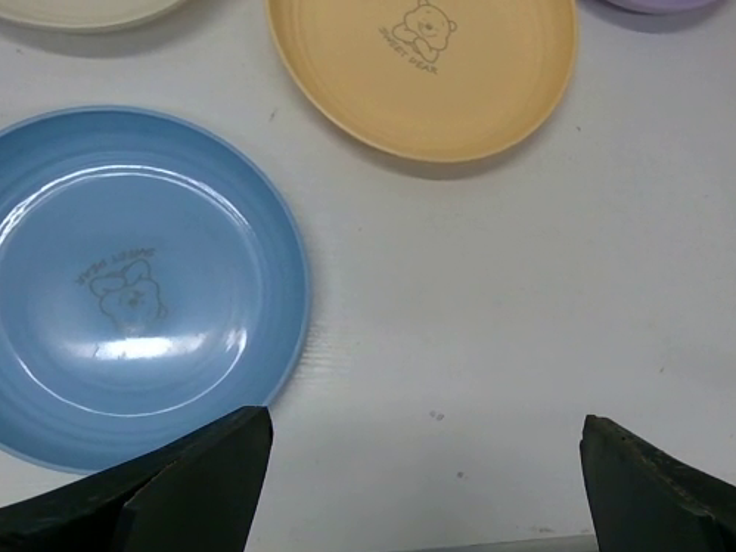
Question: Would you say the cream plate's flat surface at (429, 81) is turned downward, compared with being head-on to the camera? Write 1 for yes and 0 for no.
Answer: 0

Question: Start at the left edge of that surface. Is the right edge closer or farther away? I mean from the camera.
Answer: farther away

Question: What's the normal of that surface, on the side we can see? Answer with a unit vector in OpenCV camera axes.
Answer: [0.10, -0.23, -0.97]

